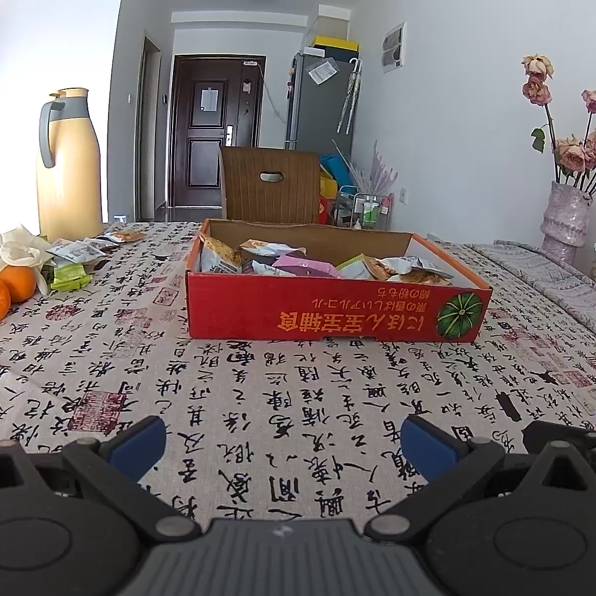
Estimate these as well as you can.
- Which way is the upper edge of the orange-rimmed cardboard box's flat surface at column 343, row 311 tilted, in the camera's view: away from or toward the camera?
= toward
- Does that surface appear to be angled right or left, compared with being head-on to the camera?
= right
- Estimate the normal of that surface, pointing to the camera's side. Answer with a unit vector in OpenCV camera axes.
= x=0.14, y=0.47, z=-0.87
